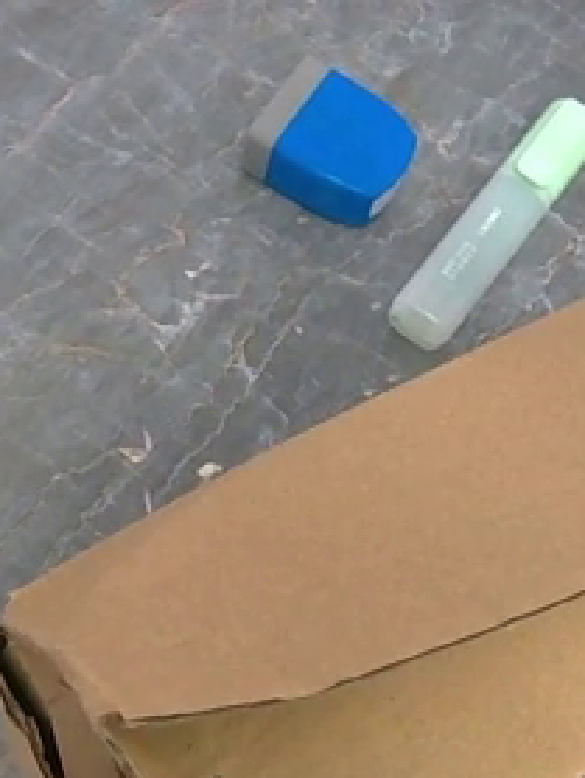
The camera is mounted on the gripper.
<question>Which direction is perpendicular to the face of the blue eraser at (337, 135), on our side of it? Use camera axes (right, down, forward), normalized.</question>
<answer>x=0.20, y=-0.43, z=-0.88</answer>
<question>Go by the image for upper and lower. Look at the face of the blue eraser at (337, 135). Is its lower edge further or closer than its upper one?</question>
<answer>closer</answer>
